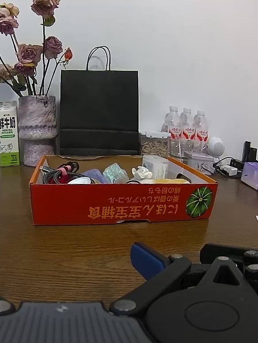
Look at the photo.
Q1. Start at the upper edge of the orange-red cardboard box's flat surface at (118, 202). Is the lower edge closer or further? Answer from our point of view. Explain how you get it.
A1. Normal (right, down, forward): x=0.27, y=0.32, z=-0.91
Result: Further.

